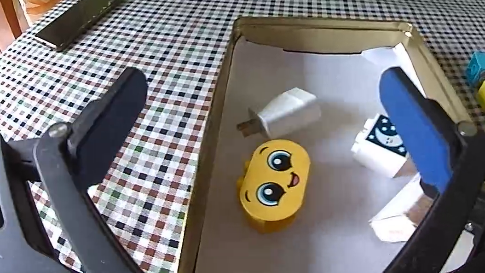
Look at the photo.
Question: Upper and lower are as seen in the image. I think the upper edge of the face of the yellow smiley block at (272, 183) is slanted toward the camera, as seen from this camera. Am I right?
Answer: No.

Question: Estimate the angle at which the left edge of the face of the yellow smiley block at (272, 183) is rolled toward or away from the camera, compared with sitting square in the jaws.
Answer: 0 degrees.

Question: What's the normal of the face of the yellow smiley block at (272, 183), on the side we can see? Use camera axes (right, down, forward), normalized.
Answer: x=-0.03, y=-0.57, z=-0.82

